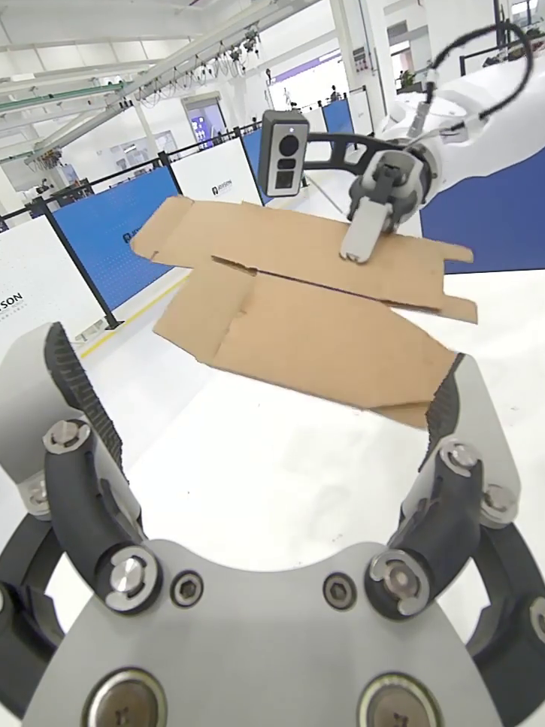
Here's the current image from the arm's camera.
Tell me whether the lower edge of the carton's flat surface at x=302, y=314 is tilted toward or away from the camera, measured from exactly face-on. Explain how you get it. Normal (right, down, forward): [0.03, -0.56, -0.83]
Result: toward
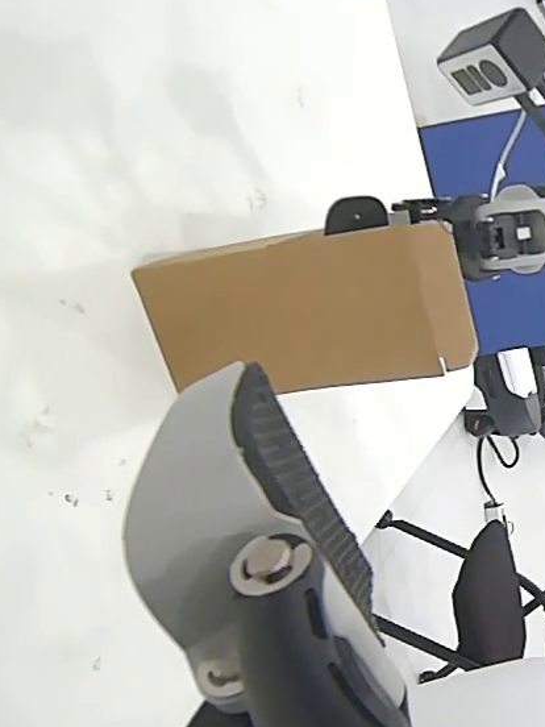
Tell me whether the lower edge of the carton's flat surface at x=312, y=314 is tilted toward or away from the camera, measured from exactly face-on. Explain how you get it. Normal (right, down, forward): [-0.42, 0.31, -0.85]
Result: away
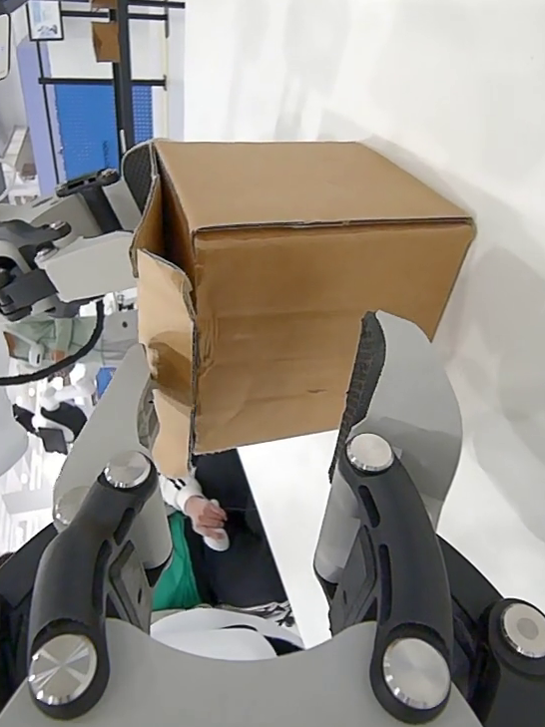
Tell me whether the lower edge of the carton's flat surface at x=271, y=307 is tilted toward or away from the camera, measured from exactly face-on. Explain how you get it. Normal (right, down, forward): [0.28, 0.64, -0.71]
Result: away
